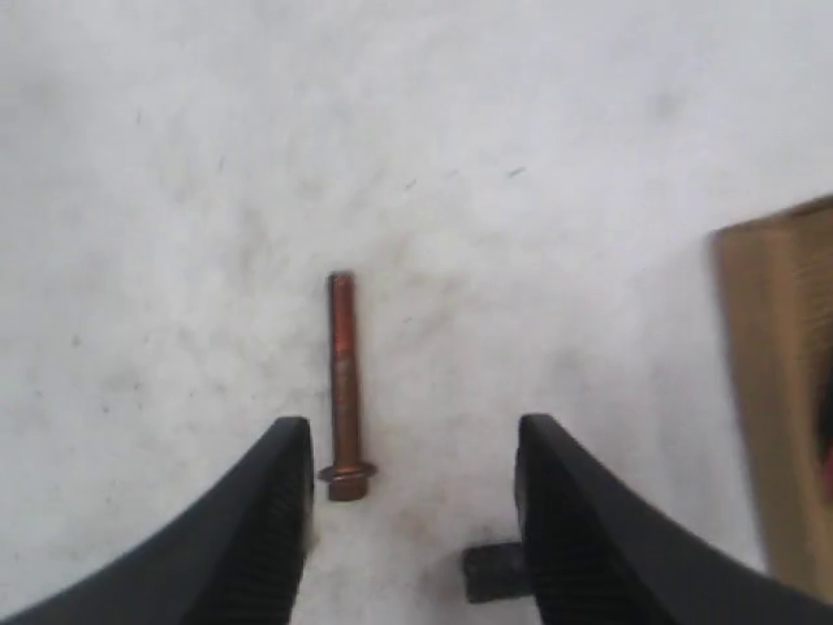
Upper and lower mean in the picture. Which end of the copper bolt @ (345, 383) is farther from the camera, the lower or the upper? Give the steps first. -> Ends: upper (342, 272); lower (348, 501)
Axis, lower to upper (right, down, forward): (-0.02, -0.99, -0.14)
Result: the lower end
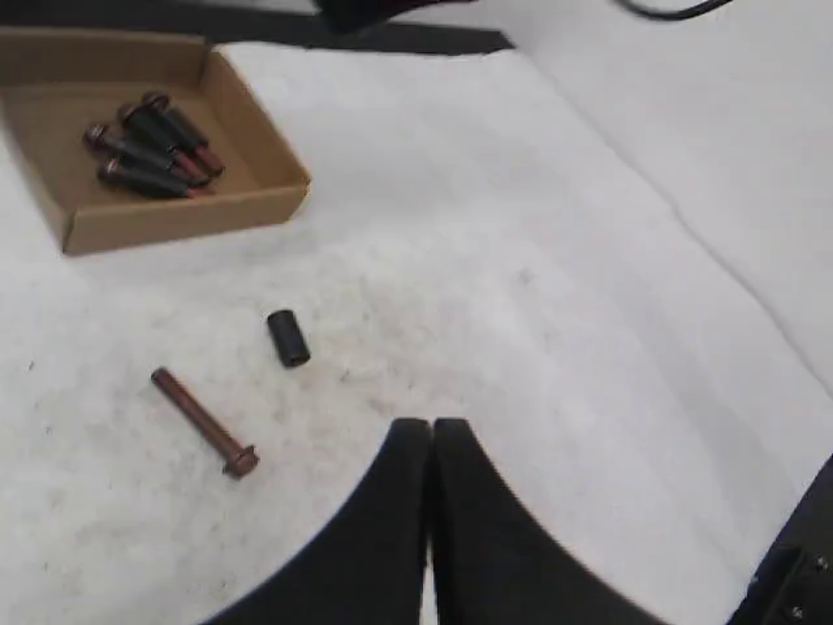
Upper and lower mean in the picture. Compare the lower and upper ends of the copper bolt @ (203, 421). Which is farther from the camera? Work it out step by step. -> Ends: lower (250, 471); upper (155, 371)
Axis, upper to lower (right, down, forward): (0.73, 0.67, -0.17)
Result: the upper end
